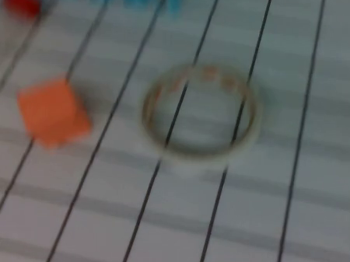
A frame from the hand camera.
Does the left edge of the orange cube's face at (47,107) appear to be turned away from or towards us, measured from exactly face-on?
away
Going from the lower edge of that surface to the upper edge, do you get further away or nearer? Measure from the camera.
further away
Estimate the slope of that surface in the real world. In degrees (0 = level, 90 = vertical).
3 degrees
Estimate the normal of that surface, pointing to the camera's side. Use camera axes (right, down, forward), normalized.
[-0.13, -0.44, -0.89]
